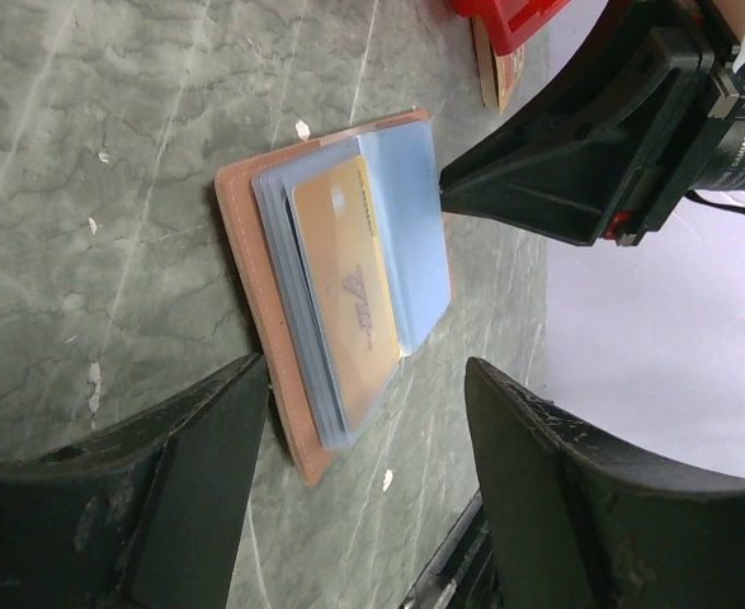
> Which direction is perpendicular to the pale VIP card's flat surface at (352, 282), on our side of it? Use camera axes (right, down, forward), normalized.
x=0.91, y=0.00, z=-0.42
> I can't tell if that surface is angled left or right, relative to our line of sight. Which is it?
Right
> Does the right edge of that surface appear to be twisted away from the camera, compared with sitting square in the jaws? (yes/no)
Yes
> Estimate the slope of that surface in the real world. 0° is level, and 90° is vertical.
4°
